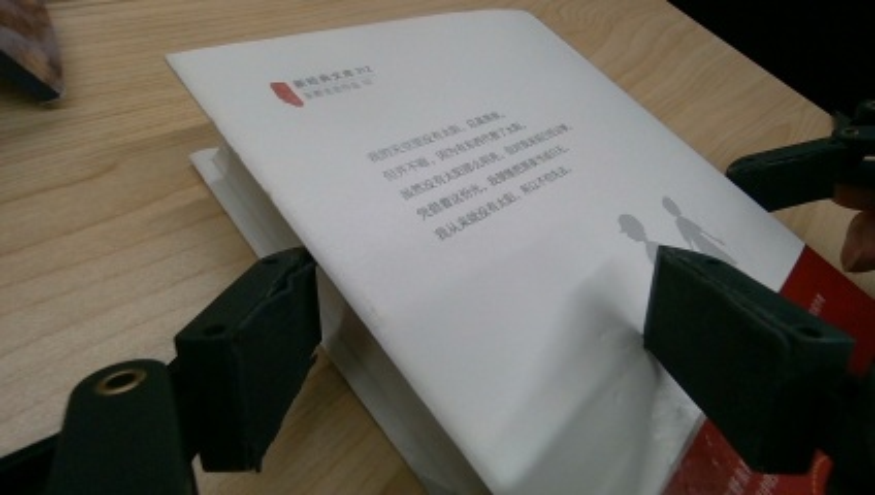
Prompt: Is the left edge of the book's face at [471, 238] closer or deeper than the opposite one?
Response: Closer

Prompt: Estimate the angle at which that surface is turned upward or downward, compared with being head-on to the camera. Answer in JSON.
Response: {"direction": "up", "degrees": 36}

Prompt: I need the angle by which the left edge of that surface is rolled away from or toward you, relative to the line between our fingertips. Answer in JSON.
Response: {"direction": "toward", "degrees": 18}

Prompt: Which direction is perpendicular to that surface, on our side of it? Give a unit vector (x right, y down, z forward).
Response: x=0.30, y=-0.53, z=-0.79

